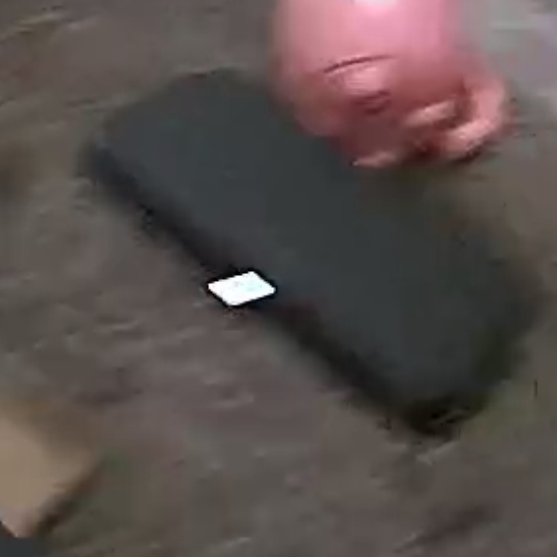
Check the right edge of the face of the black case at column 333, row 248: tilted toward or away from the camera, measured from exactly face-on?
away

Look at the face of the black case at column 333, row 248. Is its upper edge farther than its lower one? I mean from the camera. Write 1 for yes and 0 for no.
1

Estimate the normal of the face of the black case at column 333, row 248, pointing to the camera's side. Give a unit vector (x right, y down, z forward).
(0.32, -0.68, -0.66)

